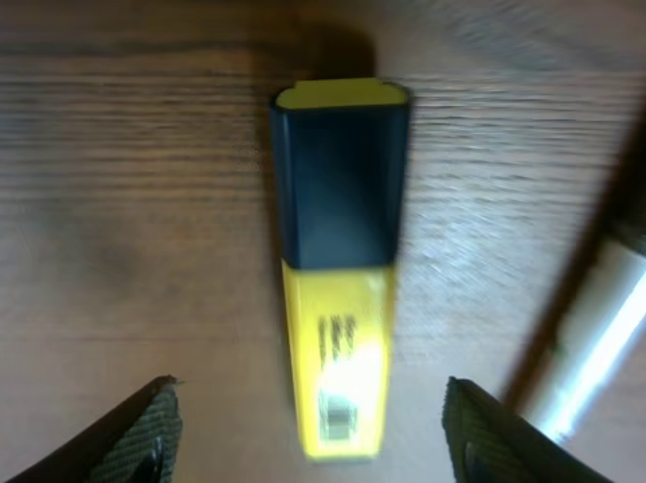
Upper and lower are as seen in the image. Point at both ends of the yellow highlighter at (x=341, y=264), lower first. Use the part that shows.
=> (x=339, y=459) and (x=343, y=79)
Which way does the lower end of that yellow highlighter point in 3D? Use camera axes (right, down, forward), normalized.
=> x=0.02, y=0.81, z=0.58
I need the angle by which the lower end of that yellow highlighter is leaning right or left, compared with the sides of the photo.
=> 1° left
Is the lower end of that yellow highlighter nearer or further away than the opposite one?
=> further away
